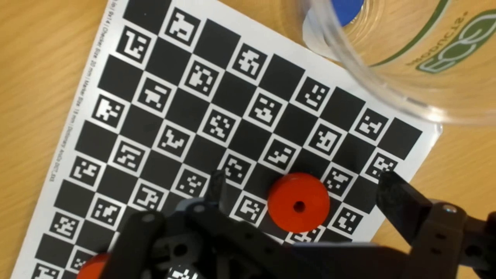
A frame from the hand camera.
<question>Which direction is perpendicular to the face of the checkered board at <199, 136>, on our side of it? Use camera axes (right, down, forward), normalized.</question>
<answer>x=0.02, y=0.23, z=-0.97</answer>
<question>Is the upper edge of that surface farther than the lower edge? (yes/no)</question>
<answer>no</answer>
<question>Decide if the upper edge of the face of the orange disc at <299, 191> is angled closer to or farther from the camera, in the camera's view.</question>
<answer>closer</answer>
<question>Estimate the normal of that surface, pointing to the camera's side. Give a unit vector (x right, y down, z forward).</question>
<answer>x=0.02, y=0.21, z=-0.98</answer>
